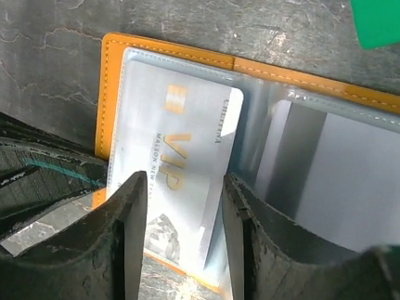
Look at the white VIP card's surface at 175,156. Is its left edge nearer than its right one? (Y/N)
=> N
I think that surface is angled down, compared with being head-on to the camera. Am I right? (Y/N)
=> Y
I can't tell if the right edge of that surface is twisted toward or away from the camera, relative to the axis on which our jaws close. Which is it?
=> toward
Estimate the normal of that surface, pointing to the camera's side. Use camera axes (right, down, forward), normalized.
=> x=-0.43, y=0.22, z=-0.88
